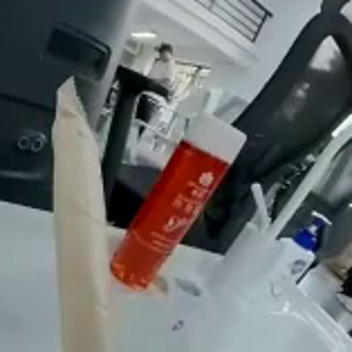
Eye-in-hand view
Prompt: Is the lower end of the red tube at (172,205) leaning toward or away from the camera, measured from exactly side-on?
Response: away

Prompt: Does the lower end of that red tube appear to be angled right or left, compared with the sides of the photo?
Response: left

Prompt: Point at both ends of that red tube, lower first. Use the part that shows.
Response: (121,283) and (225,122)

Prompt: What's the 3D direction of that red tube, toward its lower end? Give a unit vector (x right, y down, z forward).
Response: (-0.51, 0.84, 0.20)

